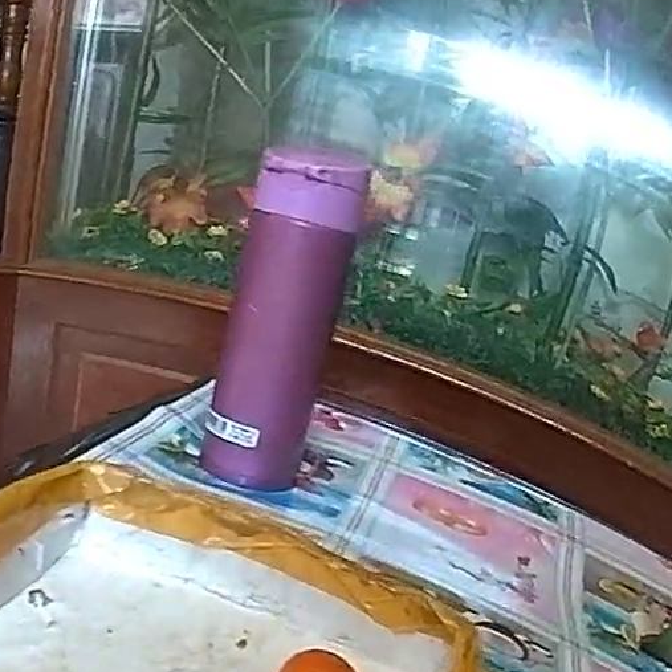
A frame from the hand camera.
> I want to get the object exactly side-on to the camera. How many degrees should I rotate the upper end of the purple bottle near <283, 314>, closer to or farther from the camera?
Turn it farther from the camera by 7 deg
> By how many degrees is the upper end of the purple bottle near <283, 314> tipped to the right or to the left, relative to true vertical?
To the right by 1 deg
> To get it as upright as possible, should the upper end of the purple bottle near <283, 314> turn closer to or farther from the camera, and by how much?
Turn it closer to the camera by 1 deg
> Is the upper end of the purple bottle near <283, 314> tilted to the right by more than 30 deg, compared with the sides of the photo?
No
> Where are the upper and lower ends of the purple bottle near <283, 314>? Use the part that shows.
<324, 147> and <239, 485>
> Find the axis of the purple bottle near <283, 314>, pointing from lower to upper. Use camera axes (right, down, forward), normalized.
(0.28, -0.95, -0.12)
